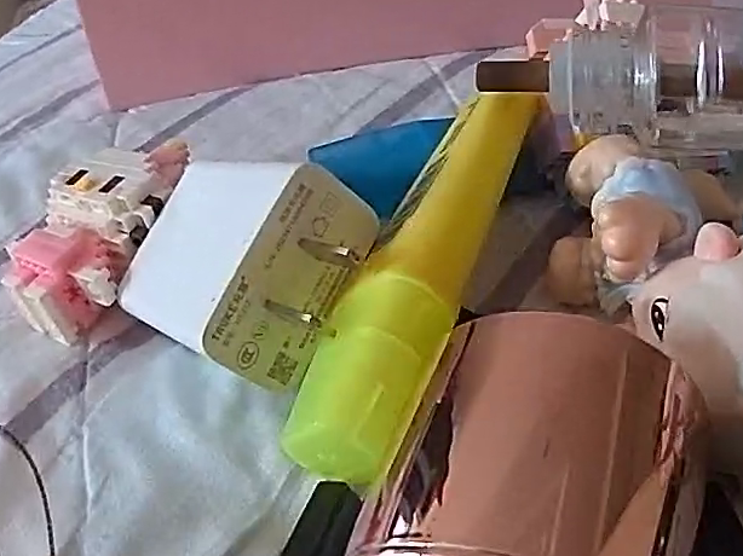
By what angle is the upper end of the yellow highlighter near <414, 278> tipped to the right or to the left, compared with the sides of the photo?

26 degrees right

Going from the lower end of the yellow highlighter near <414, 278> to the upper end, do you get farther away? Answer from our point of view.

yes

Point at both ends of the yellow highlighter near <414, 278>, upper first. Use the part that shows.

<513, 82> and <320, 476>

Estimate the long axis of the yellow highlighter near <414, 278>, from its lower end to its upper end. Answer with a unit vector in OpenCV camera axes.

x=0.39, y=-0.72, z=0.58

